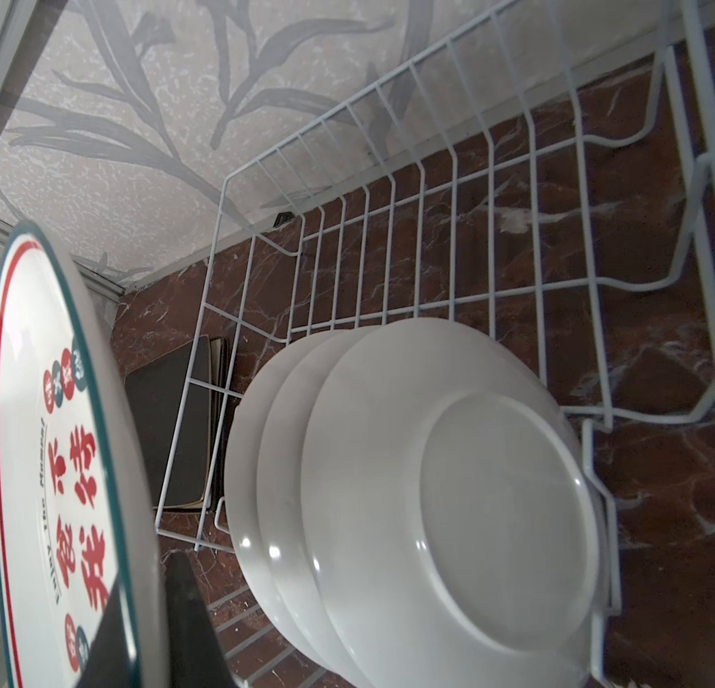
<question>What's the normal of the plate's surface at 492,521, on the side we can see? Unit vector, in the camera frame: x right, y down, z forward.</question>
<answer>[0.64, -0.24, -0.73]</answer>
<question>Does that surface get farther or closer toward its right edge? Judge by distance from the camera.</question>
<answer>Farther.</answer>
